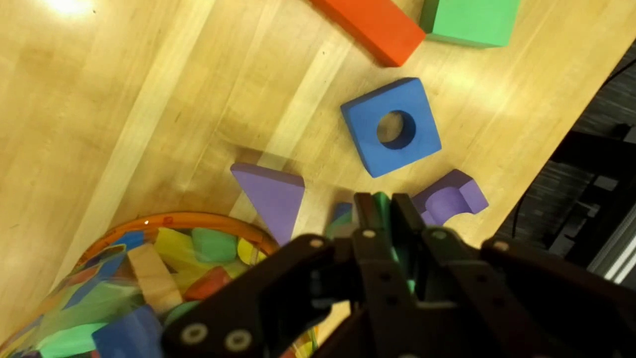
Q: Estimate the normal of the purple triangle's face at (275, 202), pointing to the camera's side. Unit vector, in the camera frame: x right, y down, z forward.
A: x=0.09, y=0.28, z=-0.96
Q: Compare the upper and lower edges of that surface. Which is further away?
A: lower
